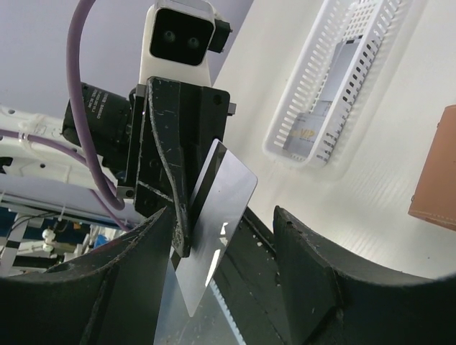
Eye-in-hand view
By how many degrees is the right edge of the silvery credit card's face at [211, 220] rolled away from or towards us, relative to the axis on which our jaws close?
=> 56° towards
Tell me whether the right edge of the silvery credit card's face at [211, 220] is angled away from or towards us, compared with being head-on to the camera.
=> towards
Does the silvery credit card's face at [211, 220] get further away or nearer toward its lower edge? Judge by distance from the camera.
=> nearer
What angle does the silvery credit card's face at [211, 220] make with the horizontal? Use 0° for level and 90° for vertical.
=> 6°
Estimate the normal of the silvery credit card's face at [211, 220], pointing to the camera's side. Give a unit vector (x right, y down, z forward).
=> (-0.82, -0.21, -0.53)
